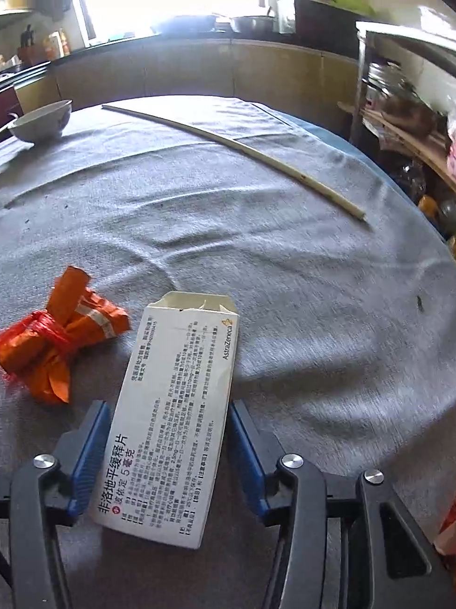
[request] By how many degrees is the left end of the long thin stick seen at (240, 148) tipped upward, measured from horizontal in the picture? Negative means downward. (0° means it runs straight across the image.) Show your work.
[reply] Ends: left (100, 107); right (367, 220)
Result: 23
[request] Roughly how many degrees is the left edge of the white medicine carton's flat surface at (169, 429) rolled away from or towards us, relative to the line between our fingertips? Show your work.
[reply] Normal (right, down, forward): (0.01, -0.55, -0.84)
Line between the fingertips: (0.97, 0.01, 0.22)
Result: away by 11 degrees
